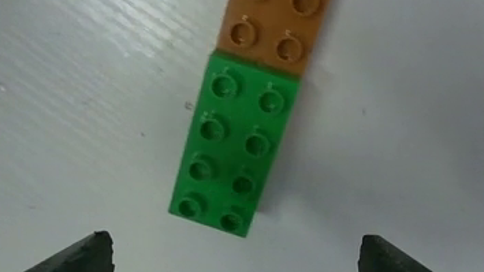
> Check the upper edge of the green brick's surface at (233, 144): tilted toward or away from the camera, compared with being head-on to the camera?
toward the camera
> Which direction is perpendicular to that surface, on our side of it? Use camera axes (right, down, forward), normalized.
[-0.13, 0.33, -0.93]
